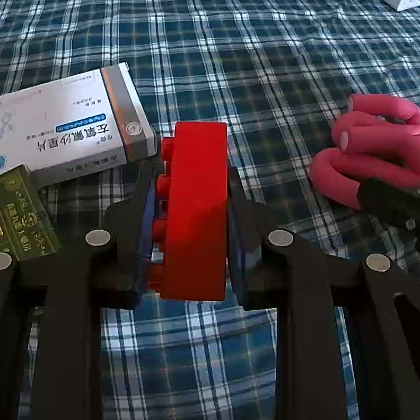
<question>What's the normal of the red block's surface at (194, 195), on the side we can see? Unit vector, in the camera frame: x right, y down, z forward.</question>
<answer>x=0.06, y=-0.28, z=-0.96</answer>
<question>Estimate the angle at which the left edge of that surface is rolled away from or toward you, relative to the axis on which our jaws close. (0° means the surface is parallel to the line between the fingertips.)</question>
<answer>Away from me by 1°</answer>
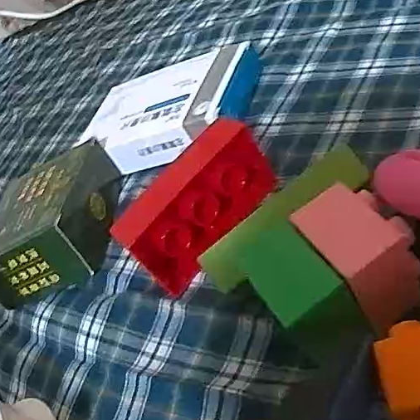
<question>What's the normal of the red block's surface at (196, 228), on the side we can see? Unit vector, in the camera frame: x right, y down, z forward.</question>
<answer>x=0.52, y=0.29, z=-0.81</answer>
